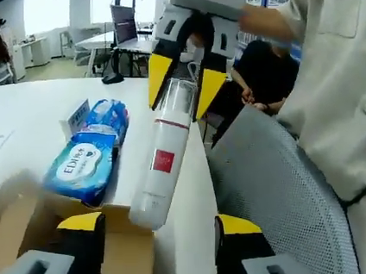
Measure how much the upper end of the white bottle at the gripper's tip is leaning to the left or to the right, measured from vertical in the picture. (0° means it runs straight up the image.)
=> 12° to the right
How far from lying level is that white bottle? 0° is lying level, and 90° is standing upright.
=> 42°
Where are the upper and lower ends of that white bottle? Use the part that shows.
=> (x=181, y=79) and (x=149, y=228)
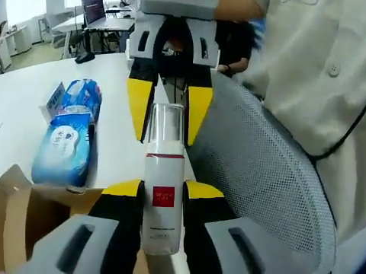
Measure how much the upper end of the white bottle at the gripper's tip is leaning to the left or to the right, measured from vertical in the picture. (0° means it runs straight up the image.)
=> 3° to the right
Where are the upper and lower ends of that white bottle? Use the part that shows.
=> (x=168, y=104) and (x=159, y=255)
